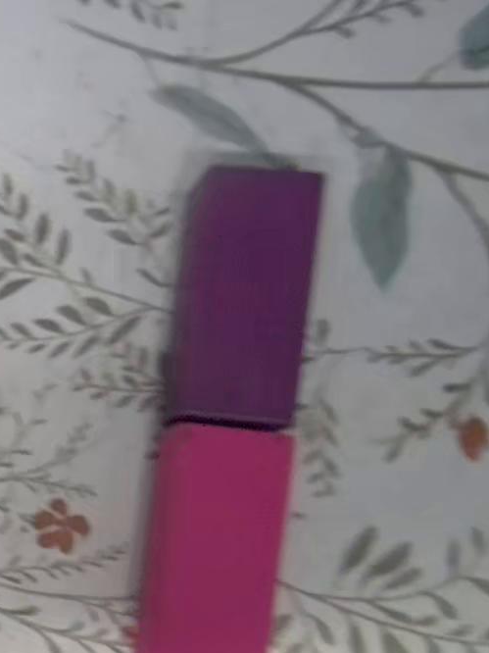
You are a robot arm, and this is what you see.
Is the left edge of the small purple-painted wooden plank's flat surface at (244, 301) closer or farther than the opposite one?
Closer
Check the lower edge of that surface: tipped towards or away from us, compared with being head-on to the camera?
Towards
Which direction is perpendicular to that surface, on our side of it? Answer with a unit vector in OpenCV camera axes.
[0.35, -0.31, -0.88]
